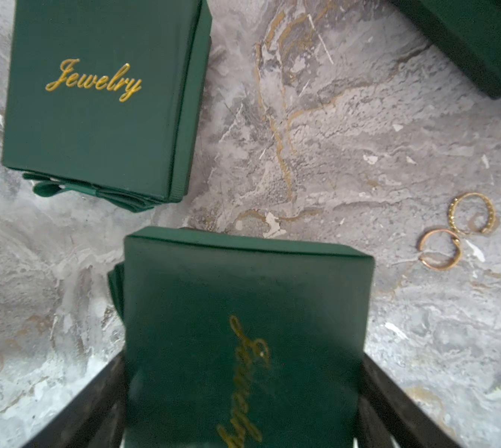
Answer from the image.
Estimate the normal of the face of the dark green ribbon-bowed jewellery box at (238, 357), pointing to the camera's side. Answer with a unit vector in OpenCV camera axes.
(0.03, -0.01, -1.00)
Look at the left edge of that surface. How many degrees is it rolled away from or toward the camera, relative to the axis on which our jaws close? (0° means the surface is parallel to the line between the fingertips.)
0°
